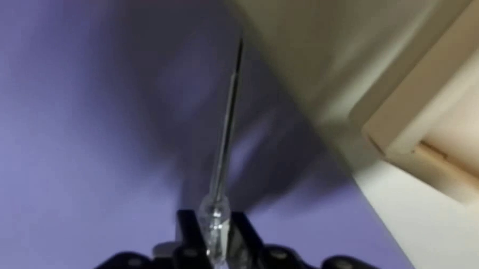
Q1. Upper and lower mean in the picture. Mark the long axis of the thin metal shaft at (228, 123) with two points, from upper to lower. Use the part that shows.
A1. (242, 37) and (215, 201)

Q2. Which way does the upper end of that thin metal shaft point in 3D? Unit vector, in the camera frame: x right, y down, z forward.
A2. x=0.15, y=-0.95, z=-0.27

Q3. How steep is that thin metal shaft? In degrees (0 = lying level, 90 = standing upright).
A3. 3°

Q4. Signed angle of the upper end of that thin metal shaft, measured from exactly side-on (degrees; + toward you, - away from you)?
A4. 15

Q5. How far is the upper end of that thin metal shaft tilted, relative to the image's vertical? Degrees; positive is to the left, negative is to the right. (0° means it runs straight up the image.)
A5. -9

